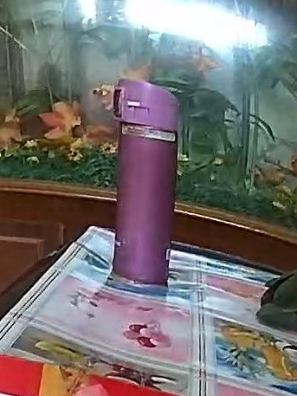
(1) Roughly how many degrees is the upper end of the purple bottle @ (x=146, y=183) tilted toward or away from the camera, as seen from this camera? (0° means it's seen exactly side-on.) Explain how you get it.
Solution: Ends: upper (x=149, y=81); lower (x=137, y=287)
Axis, lower to upper (right, down, forward): [0.13, -0.98, -0.14]
Result: 7° toward.
